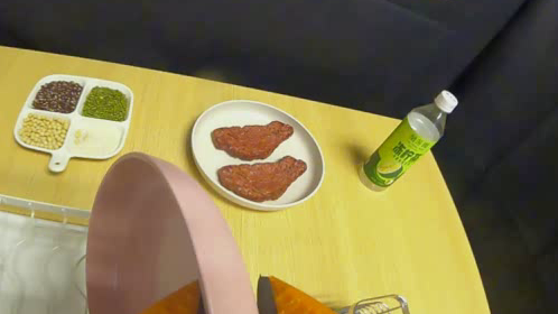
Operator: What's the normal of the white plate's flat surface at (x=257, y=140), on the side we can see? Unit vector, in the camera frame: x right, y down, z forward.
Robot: (0.36, -0.58, -0.73)
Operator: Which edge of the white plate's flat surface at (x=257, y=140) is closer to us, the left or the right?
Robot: Left
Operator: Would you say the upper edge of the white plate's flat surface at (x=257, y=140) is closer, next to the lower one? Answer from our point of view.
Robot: No
